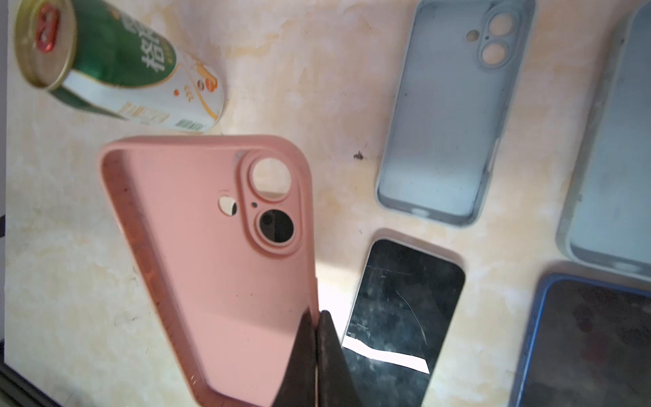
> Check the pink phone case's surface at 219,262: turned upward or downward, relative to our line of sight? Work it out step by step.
Normal (right, down, forward): [-0.17, 0.42, -0.89]
Result: Downward
